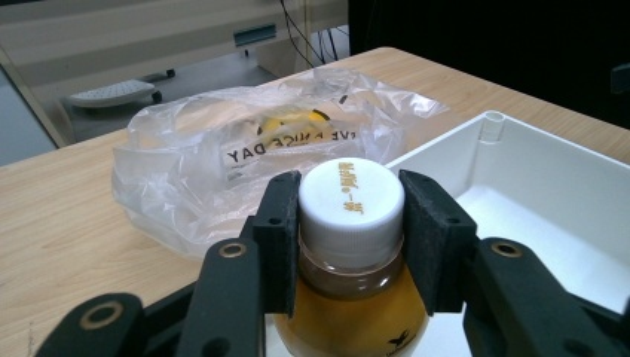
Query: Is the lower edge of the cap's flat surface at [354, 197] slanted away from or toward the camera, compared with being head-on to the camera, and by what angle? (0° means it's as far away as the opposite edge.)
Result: Toward by 47°.
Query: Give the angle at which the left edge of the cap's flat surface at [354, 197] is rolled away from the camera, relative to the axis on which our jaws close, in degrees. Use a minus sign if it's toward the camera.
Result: 1
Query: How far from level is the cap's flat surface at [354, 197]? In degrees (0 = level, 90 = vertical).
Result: 1°.
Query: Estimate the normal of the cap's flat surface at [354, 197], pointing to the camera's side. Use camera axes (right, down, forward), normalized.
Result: [-0.02, -0.77, -0.64]
